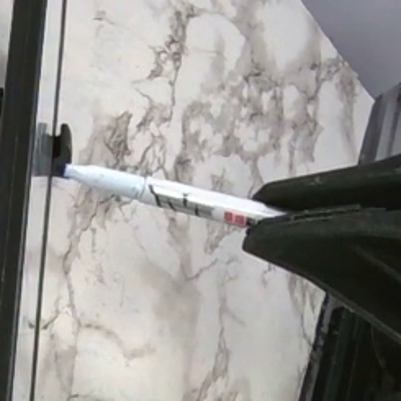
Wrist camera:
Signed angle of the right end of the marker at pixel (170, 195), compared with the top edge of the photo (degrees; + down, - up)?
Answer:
13
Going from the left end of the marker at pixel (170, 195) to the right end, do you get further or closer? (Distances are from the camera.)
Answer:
further
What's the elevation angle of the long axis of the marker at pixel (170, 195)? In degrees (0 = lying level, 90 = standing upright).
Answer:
29°
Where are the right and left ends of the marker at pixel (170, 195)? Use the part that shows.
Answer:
(281, 221) and (63, 171)
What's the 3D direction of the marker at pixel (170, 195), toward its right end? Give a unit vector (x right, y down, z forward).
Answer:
[0.95, 0.24, 0.21]
